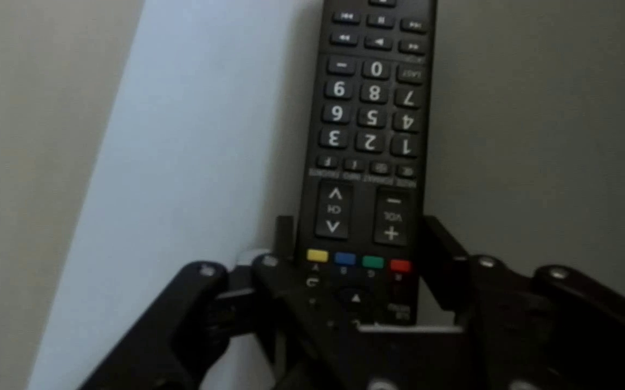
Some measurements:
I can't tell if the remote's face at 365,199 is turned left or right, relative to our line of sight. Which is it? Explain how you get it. Normal (right, down, forward): [0.08, -0.16, -0.98]
Result: right
